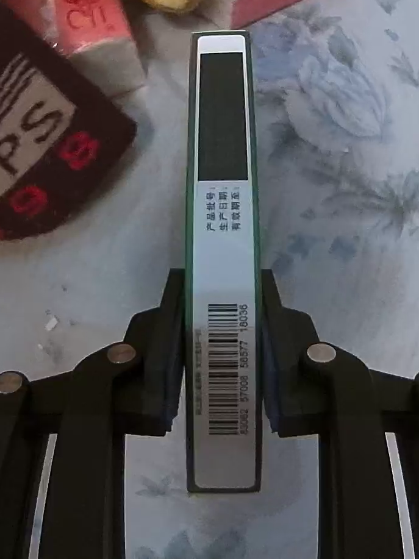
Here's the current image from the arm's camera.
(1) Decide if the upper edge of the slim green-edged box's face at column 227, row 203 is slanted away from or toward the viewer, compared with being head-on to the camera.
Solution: Away.
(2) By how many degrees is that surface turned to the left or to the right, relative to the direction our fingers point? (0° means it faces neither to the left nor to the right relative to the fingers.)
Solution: Left by 2 degrees.
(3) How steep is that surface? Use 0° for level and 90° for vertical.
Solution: 0 degrees.
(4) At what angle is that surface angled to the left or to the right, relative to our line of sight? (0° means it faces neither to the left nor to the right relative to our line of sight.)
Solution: 0 degrees.
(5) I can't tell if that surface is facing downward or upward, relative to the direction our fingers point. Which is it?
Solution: Up.
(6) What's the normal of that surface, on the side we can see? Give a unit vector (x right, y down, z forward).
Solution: x=-0.05, y=-0.08, z=-1.00
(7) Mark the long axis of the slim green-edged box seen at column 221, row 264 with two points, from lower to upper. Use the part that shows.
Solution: column 224, row 493 and column 219, row 31
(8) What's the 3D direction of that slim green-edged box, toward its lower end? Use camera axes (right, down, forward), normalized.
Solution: x=0.00, y=1.00, z=-0.09
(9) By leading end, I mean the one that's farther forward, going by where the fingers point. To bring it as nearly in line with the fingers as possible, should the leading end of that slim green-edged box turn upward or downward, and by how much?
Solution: Turn it down by 56 degrees.
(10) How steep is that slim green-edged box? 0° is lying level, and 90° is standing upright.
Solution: 1 degree.
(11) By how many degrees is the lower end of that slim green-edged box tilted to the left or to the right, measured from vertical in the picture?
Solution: Right by 1 degree.
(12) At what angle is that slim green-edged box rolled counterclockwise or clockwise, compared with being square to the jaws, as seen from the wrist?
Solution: CCW by 1 degree.
